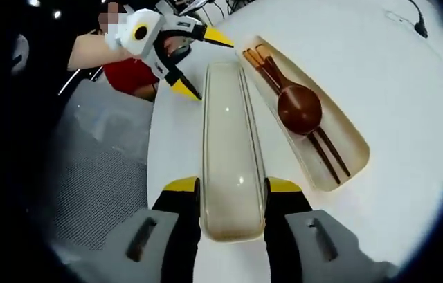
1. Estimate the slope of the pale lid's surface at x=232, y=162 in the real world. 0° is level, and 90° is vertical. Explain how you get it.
Normal (right, down, forward): x=-0.16, y=-0.49, z=-0.86
Up: x=-0.57, y=-0.36, z=-0.74
Result: 26°.
